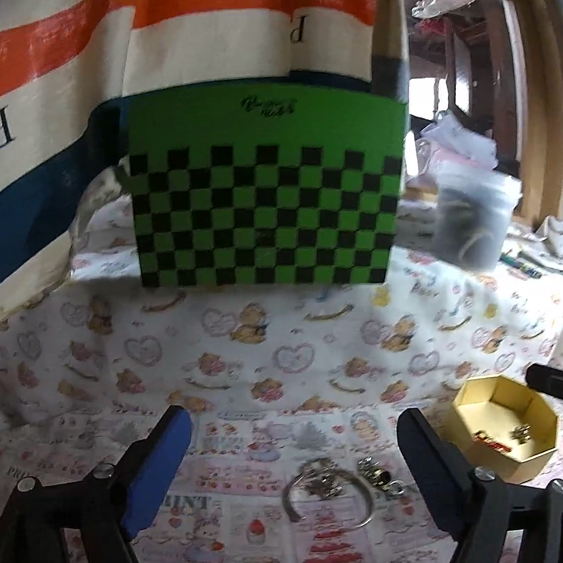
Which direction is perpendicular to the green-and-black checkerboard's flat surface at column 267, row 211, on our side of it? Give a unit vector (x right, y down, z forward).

x=0.09, y=0.41, z=-0.91

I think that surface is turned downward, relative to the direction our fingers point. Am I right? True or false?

True

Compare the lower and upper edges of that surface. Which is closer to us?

Upper

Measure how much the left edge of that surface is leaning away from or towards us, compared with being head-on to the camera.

Towards by 2°

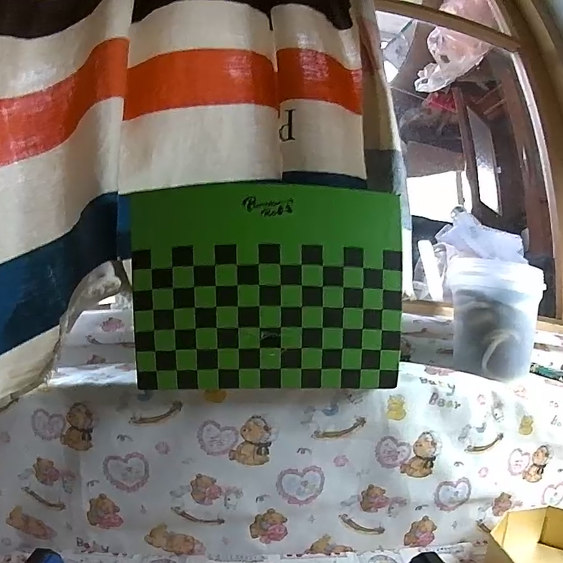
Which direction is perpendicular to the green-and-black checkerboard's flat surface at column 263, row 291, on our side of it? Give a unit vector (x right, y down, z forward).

x=0.10, y=-0.03, z=-0.99

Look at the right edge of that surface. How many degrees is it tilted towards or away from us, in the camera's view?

Away by 3°

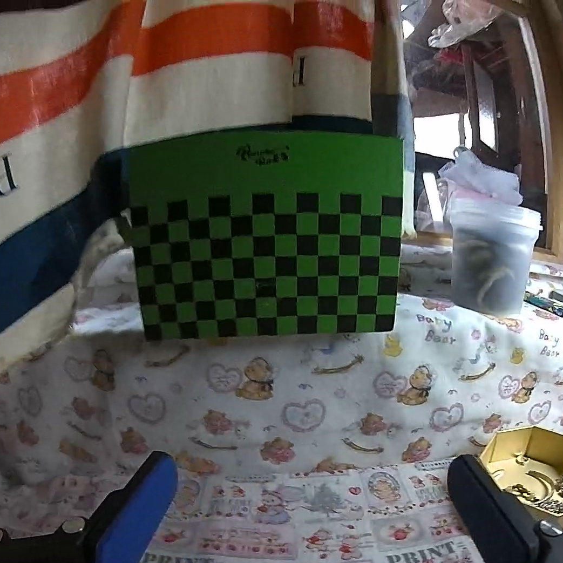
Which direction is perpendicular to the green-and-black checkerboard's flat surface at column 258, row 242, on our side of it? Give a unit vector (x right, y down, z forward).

x=0.02, y=0.22, z=-0.98

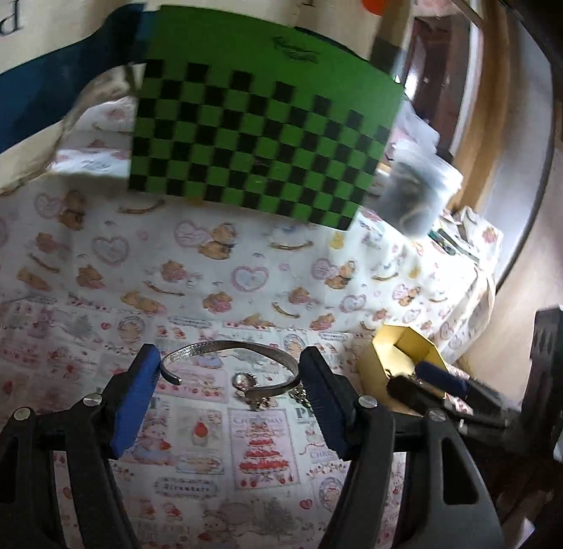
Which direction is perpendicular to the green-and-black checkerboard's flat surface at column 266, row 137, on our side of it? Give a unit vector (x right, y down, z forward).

x=0.21, y=0.65, z=-0.73

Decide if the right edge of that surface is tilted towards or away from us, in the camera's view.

Away

